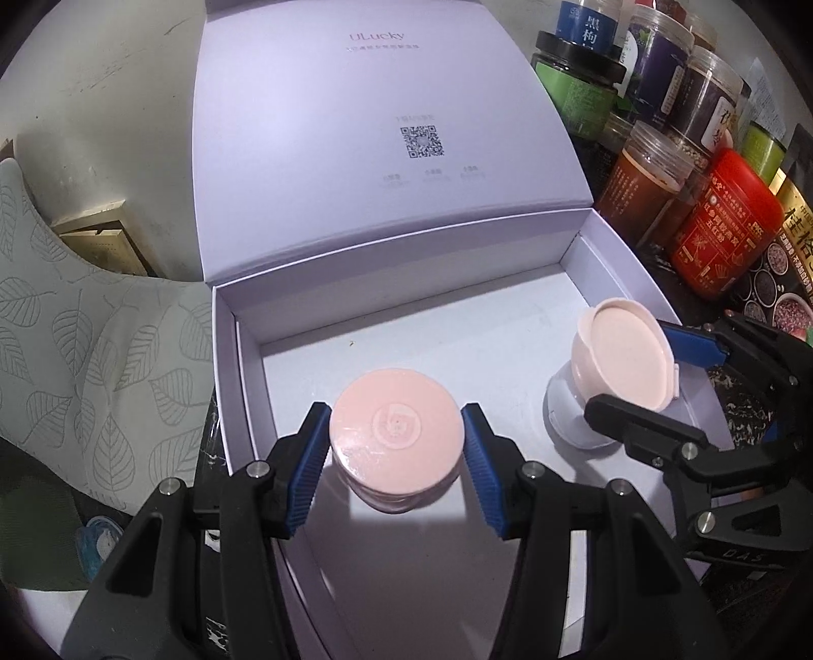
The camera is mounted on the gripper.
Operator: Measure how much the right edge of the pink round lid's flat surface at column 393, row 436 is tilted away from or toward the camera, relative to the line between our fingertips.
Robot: 4 degrees away
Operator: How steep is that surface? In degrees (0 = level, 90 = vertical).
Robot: 6 degrees
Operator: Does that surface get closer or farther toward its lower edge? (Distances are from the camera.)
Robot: closer
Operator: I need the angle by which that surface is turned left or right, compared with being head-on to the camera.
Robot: 5 degrees right
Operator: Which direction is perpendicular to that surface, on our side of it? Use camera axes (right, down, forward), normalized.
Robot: x=0.11, y=-0.56, z=-0.82
